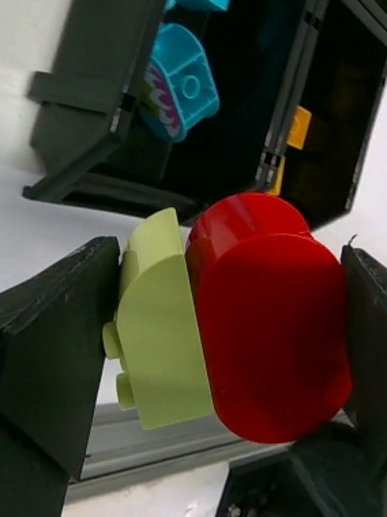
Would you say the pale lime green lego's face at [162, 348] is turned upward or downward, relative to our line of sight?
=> down
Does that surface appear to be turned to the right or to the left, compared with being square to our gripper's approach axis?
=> right
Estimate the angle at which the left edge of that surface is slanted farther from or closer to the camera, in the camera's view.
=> 0 degrees
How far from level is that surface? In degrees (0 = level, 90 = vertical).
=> 43 degrees
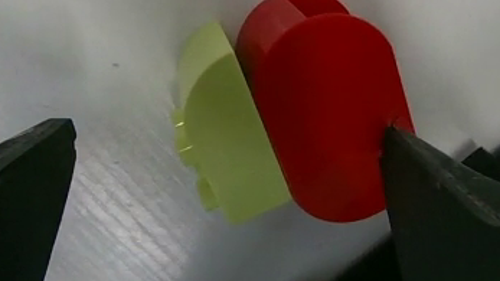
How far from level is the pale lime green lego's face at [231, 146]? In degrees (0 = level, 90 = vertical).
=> 4 degrees
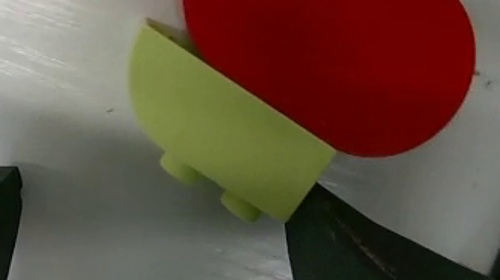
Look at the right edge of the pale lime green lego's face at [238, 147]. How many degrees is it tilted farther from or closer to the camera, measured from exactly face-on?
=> closer by 5 degrees
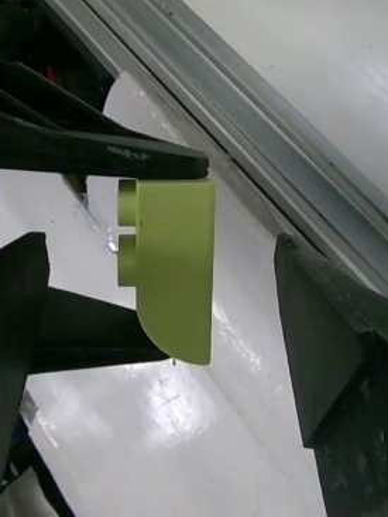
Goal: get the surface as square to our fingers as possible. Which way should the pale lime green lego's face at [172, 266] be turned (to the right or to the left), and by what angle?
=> turn it left by 3 degrees
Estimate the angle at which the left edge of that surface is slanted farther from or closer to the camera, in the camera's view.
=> closer by 1 degree
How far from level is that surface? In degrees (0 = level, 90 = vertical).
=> 51 degrees
